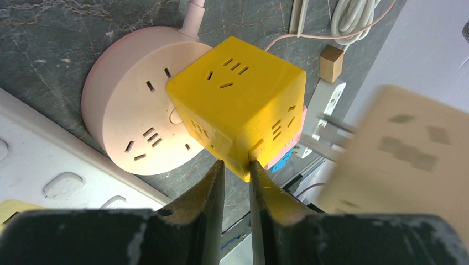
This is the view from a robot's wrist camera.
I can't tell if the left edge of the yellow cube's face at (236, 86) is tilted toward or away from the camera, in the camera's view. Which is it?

Away.

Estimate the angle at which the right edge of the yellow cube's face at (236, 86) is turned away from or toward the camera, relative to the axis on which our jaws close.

8° toward.

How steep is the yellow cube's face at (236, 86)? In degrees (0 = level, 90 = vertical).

88°.

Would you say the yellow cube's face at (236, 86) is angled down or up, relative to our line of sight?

Up.

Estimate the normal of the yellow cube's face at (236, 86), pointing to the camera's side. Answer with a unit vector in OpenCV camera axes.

x=-0.15, y=-0.53, z=-0.83

